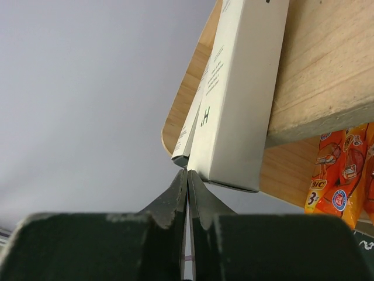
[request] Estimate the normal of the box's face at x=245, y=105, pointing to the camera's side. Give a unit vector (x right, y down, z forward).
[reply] [0.16, -0.15, -0.98]
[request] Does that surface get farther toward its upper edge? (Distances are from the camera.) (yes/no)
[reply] yes
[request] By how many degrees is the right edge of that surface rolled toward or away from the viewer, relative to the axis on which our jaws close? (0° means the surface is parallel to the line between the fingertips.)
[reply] away by 10 degrees
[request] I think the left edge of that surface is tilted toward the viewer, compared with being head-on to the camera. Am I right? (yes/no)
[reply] yes
